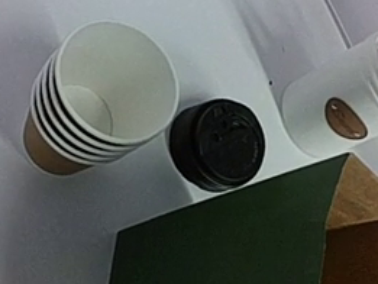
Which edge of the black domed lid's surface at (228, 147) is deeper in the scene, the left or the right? Right
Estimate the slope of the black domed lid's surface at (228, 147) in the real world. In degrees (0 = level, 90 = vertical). 8°
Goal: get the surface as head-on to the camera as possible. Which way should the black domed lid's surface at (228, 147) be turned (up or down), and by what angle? Turn it down by 12°
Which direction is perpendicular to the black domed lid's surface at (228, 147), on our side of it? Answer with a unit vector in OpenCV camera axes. (0.52, -0.17, -0.84)
